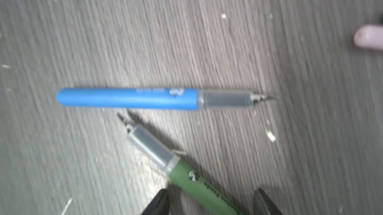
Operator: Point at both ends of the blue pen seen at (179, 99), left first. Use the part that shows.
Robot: (56, 97) and (271, 100)
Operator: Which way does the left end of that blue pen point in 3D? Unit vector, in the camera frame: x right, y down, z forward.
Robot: (-0.98, -0.02, 0.18)
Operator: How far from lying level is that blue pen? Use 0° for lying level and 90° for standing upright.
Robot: 2°.
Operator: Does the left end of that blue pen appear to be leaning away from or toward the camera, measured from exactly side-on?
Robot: Away.
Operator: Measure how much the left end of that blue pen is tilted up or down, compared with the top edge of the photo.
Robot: Up by 1°.
